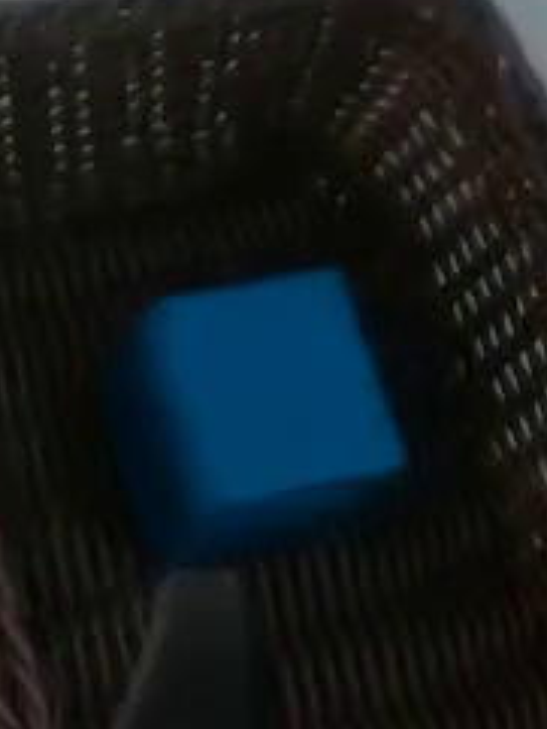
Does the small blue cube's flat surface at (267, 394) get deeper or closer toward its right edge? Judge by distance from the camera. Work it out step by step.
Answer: Normal (right, down, forward): [0.31, -0.37, -0.87]
Result: deeper
